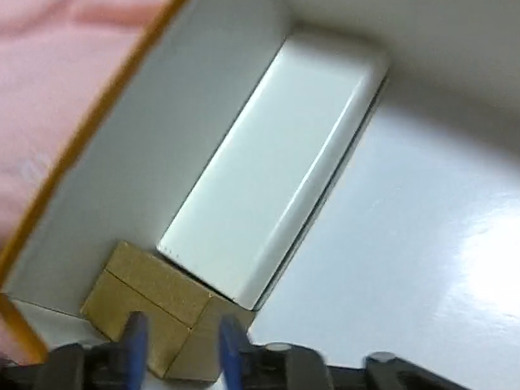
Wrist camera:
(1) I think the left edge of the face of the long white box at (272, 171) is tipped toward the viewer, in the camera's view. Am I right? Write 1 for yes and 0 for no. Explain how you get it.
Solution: Normal (right, down, forward): (-0.34, -0.32, -0.88)
Result: 0
